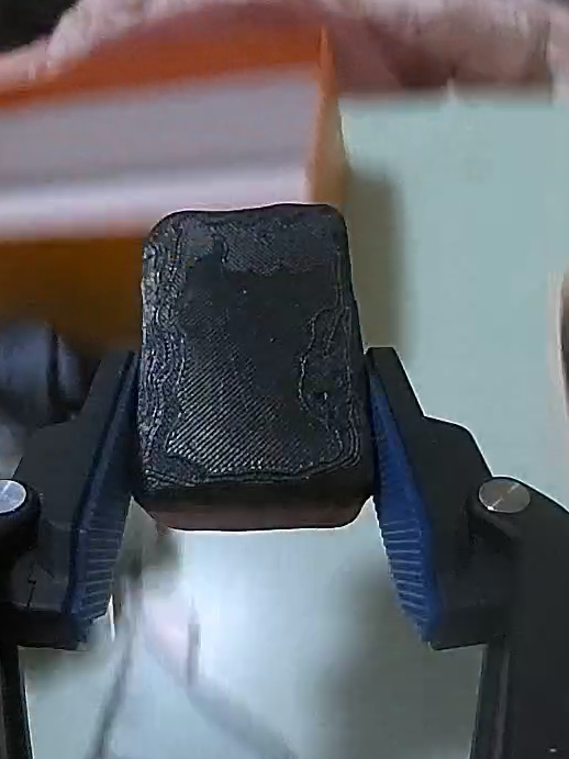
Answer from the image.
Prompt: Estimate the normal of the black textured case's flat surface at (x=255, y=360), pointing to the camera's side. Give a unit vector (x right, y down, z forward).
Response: x=-0.06, y=-0.42, z=-0.91

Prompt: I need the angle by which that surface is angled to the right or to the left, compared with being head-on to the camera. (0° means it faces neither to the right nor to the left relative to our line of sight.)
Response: 6 deg to the left

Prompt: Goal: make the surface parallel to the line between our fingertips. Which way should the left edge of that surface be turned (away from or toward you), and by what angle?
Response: turn it 6 deg toward me

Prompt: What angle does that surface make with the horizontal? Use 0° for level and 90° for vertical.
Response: 16 deg

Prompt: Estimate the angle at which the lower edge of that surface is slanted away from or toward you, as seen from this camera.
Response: 27 deg toward me

